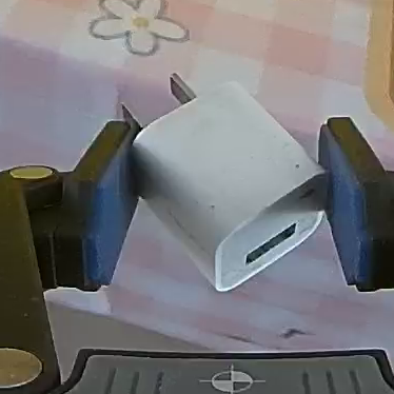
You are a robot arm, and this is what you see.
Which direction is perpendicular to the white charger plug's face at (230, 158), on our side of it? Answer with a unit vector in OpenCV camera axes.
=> (-0.10, -0.47, -0.87)
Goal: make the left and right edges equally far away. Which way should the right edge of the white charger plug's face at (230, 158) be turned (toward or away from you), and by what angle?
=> Turn it away from me by 4 degrees
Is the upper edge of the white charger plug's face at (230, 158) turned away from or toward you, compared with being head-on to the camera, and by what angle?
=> Away from me by 31 degrees
